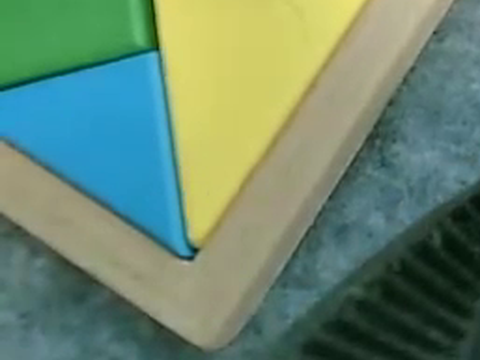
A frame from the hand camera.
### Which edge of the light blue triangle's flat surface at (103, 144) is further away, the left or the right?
The left edge

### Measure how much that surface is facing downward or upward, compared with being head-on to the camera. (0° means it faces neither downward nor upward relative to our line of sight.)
Upward by 6 degrees

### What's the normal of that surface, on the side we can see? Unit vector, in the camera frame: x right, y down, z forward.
(-0.43, -0.04, -0.90)

